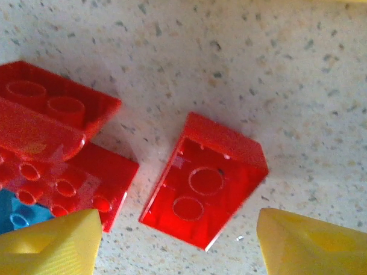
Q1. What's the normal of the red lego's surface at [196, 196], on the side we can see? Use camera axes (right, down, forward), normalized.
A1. (-0.13, 0.37, -0.92)

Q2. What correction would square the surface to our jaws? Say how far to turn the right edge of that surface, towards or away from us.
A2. turn it away from us by 9 degrees

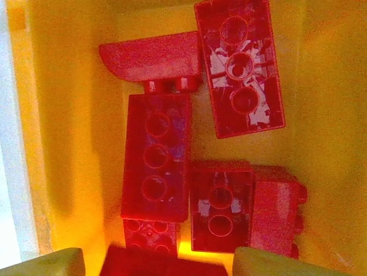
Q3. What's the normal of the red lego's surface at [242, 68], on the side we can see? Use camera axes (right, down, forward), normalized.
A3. (-0.12, 0.10, -0.99)

